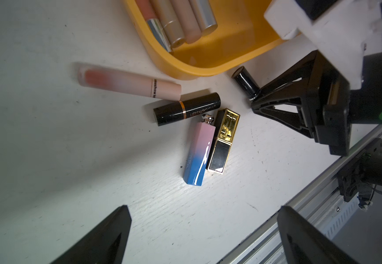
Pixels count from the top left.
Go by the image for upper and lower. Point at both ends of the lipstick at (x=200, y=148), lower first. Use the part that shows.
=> (x=191, y=185) and (x=208, y=114)
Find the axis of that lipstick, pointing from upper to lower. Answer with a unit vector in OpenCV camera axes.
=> [-0.25, 0.97, -0.05]
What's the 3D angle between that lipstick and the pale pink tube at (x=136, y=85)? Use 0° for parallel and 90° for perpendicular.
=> 81 degrees
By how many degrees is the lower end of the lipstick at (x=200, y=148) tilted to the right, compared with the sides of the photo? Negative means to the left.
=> -13
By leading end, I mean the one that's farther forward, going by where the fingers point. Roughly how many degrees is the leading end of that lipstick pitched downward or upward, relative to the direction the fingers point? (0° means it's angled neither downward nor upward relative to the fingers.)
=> 58 degrees up
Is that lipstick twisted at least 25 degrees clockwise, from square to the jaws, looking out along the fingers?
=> no
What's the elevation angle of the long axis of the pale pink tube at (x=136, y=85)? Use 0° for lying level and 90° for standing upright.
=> 4 degrees
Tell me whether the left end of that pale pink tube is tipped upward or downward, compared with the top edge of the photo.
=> up
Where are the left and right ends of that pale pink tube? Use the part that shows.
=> (x=78, y=73) and (x=181, y=93)
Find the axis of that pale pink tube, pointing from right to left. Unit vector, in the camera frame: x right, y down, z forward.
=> [-0.97, -0.10, -0.23]
